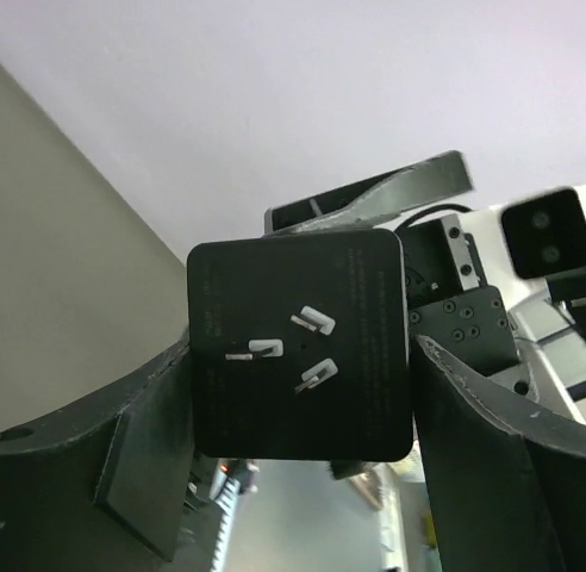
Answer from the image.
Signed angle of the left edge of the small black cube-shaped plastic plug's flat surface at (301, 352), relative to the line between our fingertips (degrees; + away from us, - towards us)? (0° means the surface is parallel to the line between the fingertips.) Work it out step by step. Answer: Normal (right, down, forward): (-0.19, -0.01, -0.98)
Line between the fingertips: (1.00, 0.00, -0.04)
Result: 8
